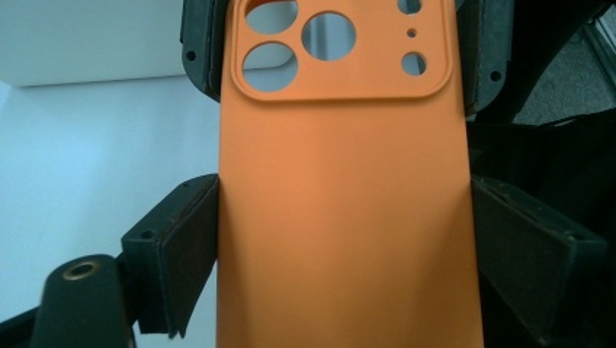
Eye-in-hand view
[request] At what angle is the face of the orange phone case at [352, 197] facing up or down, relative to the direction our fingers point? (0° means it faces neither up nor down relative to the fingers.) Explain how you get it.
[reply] Normal (right, down, forward): (-0.02, -0.18, -0.98)
Fingers: (0.00, -0.30, 0.95)
Result: up by 28°
